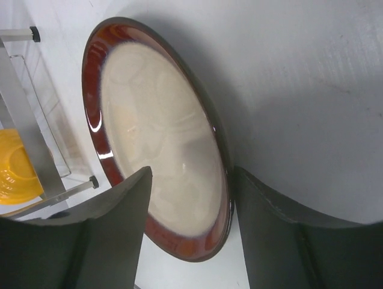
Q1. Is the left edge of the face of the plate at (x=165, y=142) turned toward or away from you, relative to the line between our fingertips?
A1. away from me

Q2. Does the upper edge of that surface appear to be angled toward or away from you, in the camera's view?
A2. toward me

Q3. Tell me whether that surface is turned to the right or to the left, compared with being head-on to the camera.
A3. to the left

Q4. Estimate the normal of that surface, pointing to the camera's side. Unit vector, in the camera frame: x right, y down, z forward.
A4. x=-0.71, y=0.32, z=-0.62

